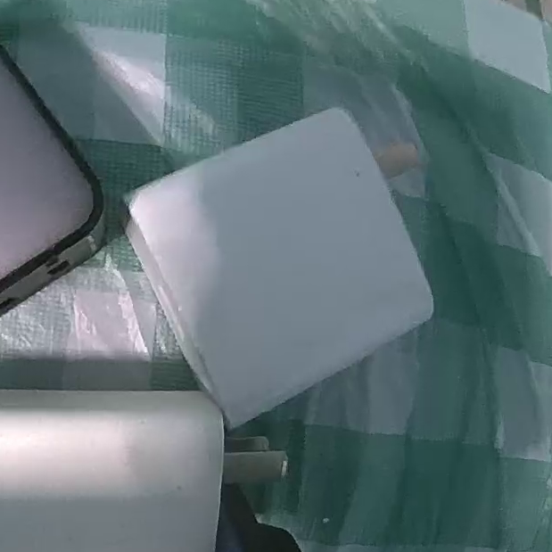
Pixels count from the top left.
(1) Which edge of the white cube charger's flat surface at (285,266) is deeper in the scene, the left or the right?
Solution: right
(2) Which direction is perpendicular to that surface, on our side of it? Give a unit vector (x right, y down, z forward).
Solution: x=0.32, y=-0.06, z=-0.95
